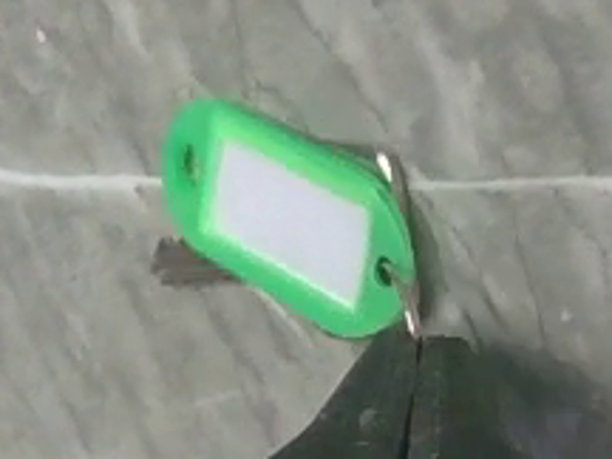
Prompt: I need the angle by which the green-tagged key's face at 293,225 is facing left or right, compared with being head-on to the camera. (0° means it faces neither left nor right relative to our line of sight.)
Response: left by 45°

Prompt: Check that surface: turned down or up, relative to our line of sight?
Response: down

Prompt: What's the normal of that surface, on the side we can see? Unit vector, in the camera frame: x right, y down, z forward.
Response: x=-0.68, y=0.18, z=-0.71

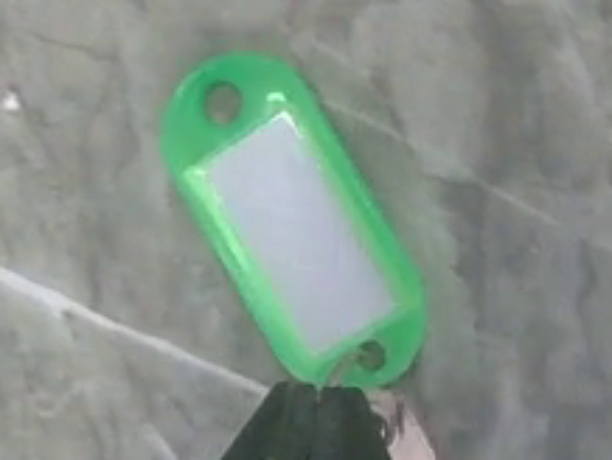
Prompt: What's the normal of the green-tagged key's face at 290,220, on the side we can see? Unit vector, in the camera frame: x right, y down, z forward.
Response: x=-0.17, y=0.09, z=-0.98

